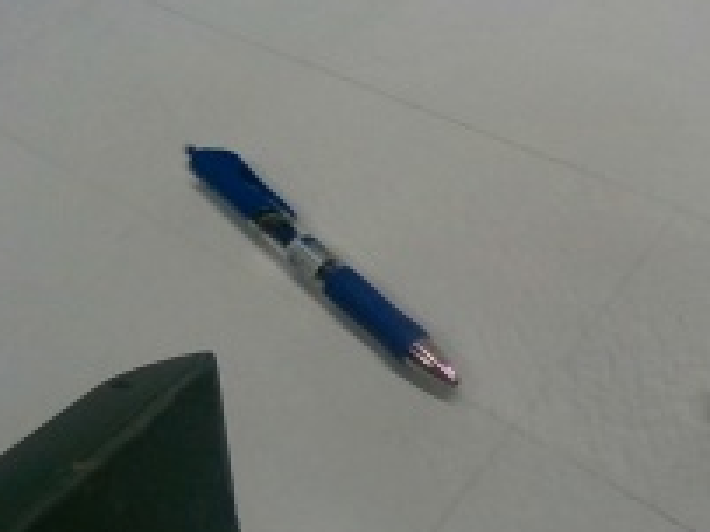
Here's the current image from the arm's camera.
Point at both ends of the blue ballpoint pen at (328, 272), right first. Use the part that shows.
(452, 387) and (191, 144)
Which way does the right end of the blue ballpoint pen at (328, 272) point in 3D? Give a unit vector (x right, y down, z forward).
x=0.55, y=0.51, z=-0.66
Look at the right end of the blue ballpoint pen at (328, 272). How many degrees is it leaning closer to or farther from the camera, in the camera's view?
45° closer.
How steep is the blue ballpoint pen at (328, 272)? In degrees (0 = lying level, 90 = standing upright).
1°.
